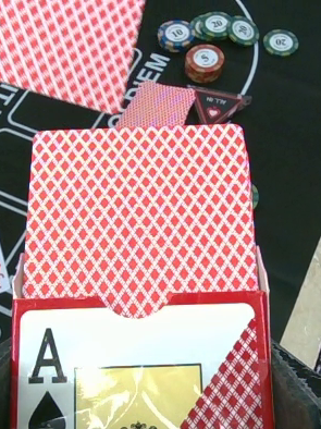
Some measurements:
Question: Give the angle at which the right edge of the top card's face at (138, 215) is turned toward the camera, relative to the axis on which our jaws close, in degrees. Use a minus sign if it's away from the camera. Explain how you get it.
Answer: Normal (right, down, forward): [-0.03, -0.47, -0.88]
Line between the fingertips: [1.00, 0.01, -0.01]
Result: 2

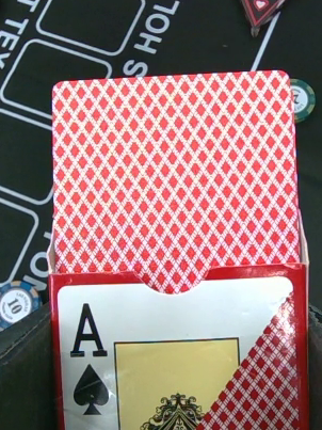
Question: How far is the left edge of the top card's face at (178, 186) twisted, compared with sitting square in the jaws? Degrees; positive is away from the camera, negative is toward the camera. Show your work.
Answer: Normal (right, down, forward): [-0.15, -0.15, -0.98]
Line between the fingertips: [1.00, 0.01, -0.09]
Result: 3

